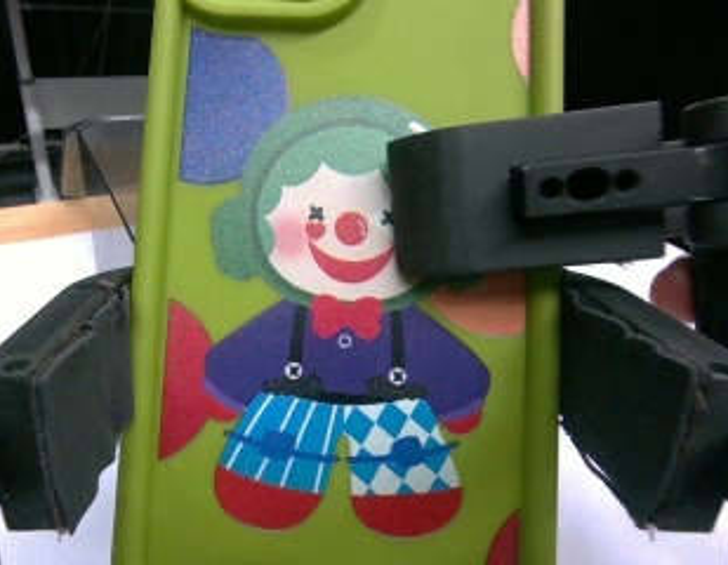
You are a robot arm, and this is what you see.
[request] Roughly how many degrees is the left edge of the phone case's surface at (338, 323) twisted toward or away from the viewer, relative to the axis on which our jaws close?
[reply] 1 degree away
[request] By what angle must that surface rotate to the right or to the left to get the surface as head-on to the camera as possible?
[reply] Turn it 4 degrees left
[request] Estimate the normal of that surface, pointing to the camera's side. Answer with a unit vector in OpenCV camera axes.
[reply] (0.13, -0.07, -0.99)
